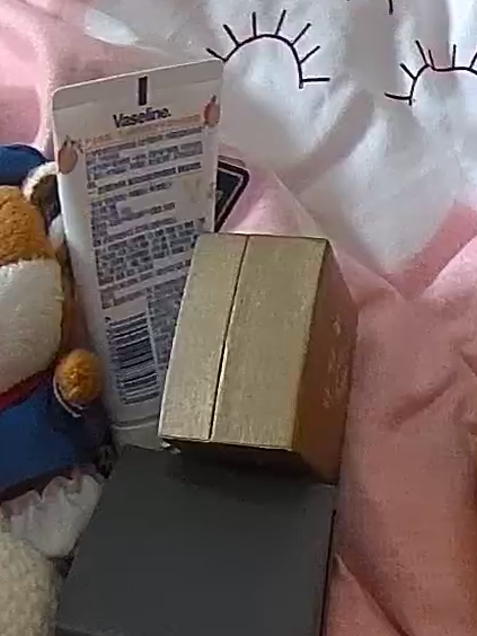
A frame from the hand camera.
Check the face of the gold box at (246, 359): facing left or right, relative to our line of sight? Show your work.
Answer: Normal (right, down, forward): (-0.26, -0.37, -0.89)
Result: Left
